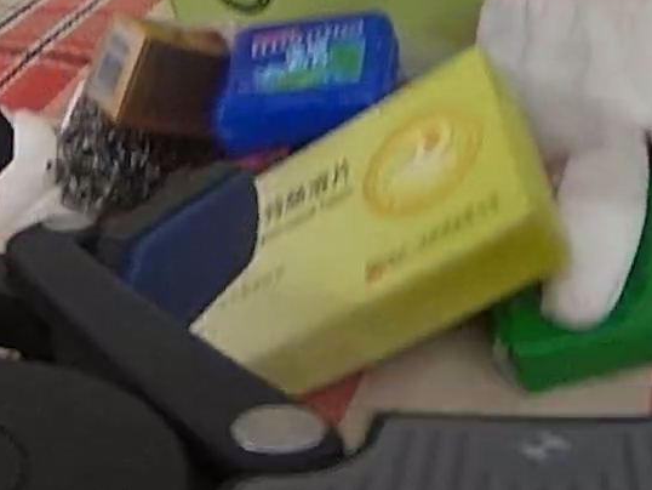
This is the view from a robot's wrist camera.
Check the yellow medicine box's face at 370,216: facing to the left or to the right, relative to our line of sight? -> To the left.
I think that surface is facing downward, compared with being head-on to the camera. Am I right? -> Nope.
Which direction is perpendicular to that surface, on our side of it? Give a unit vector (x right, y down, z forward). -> [-0.62, -0.51, -0.60]
